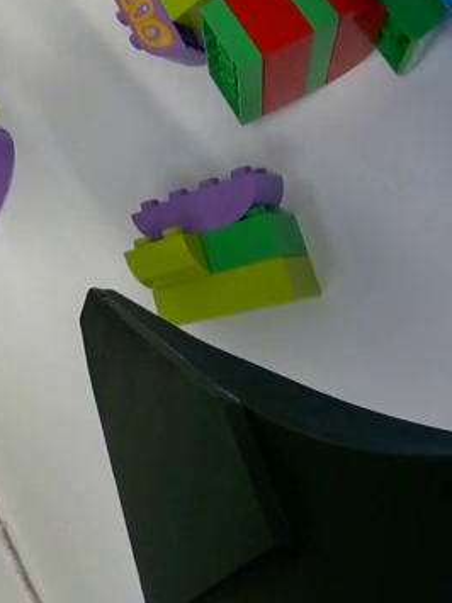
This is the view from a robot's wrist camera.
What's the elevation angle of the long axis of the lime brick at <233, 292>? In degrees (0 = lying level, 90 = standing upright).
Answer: 1 degree.
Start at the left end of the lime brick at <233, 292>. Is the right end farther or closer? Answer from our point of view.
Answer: Closer.
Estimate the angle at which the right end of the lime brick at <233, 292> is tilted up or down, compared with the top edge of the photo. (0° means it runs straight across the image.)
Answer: 13 degrees up.
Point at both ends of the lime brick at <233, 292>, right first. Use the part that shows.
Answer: <315, 274> and <157, 309>
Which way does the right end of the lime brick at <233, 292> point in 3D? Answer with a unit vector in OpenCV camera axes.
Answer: (0.89, -0.23, -0.39)
